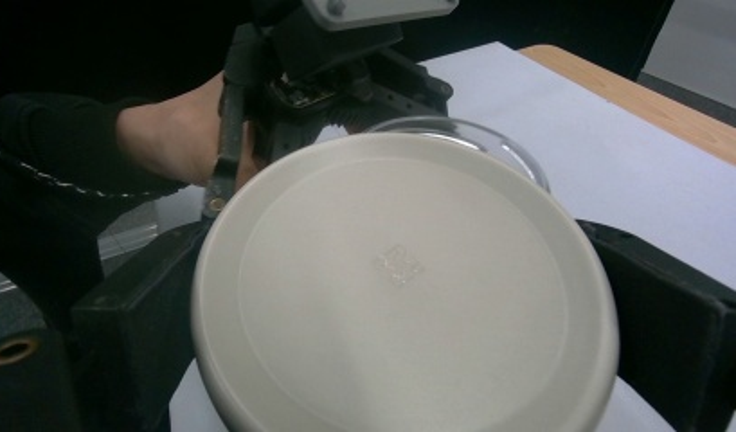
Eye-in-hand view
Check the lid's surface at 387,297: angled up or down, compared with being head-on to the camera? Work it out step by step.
Normal (right, down, forward): [0.04, -0.56, -0.83]
Result: Up
